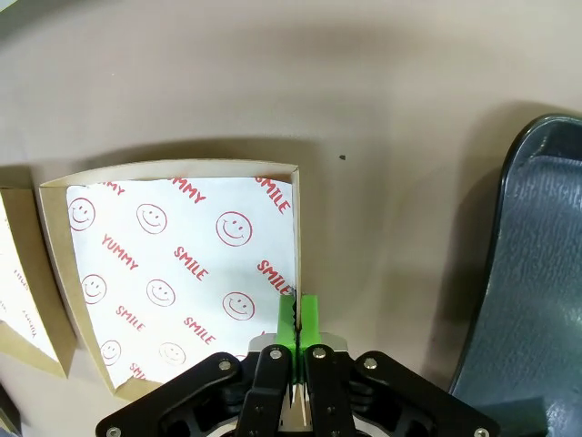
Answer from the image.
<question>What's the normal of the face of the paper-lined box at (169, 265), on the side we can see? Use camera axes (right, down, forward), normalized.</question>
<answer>x=-0.07, y=0.30, z=-0.95</answer>
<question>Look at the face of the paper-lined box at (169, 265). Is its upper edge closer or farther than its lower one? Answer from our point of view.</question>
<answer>closer</answer>
